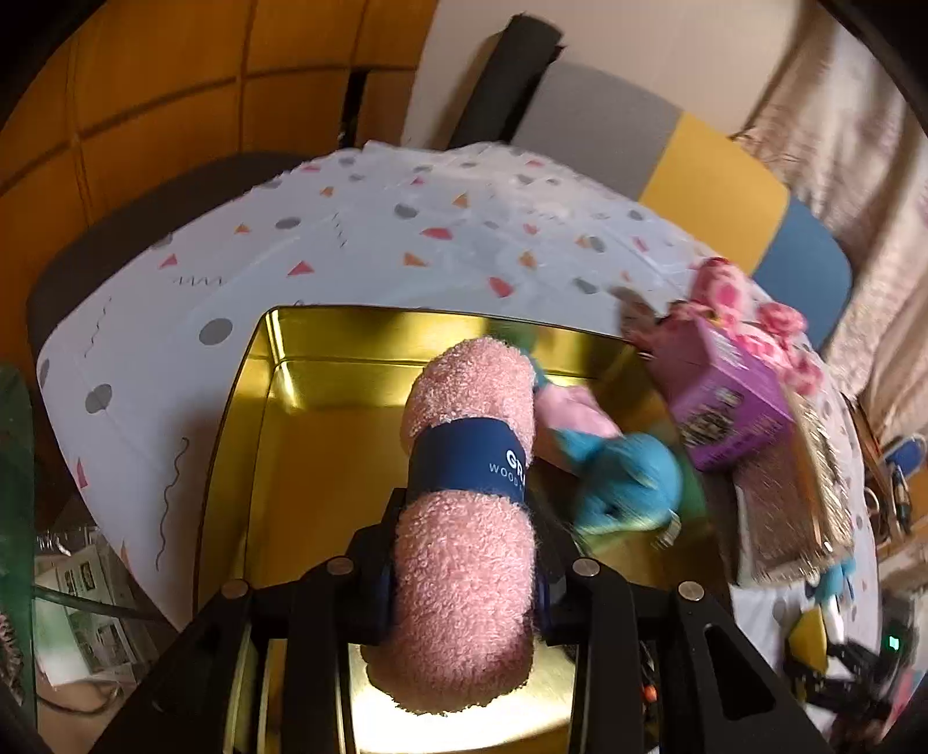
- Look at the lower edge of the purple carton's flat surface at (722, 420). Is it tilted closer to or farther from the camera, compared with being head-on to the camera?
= farther from the camera
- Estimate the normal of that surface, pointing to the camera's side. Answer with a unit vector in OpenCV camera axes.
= [-0.21, 0.70, -0.68]
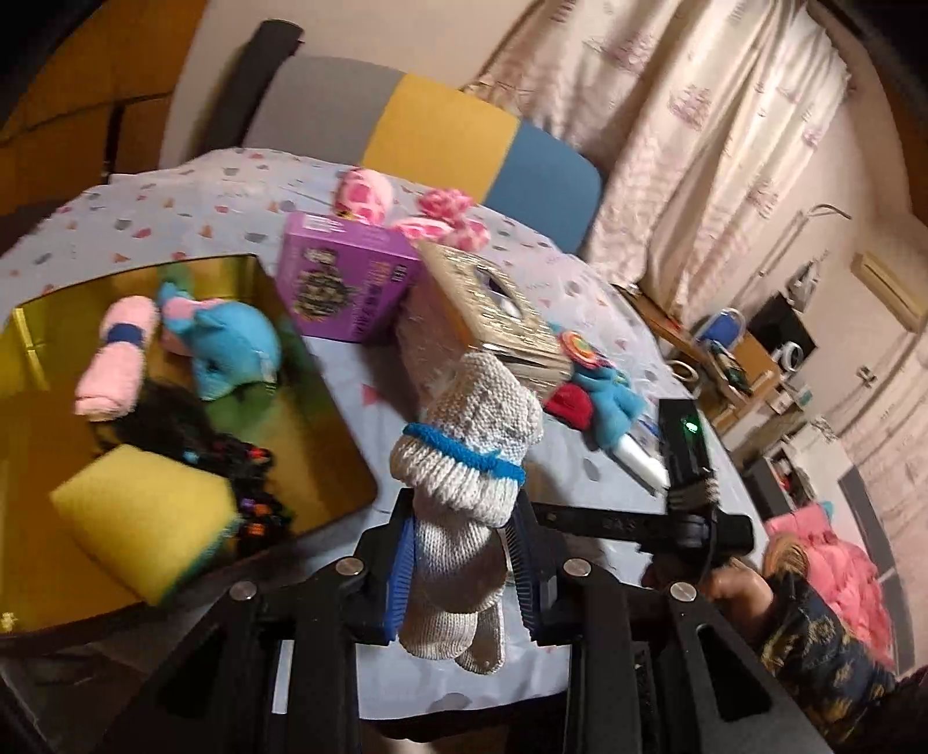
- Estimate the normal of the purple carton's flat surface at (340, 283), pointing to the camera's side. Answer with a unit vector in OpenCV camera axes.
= [0.33, 0.70, -0.63]
